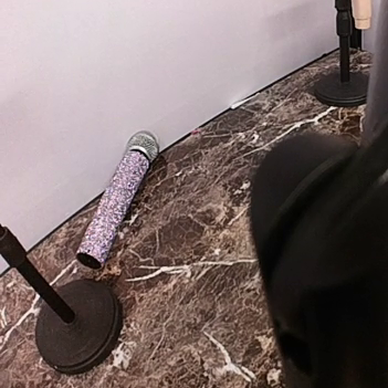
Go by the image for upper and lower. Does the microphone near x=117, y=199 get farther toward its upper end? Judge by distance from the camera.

Yes.

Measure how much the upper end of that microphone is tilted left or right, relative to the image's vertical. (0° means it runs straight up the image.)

Right by 25 deg.

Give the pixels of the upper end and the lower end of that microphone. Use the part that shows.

x=150, y=133 and x=88, y=267

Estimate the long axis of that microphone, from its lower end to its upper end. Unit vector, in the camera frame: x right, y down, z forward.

(0.23, -0.70, 0.67)

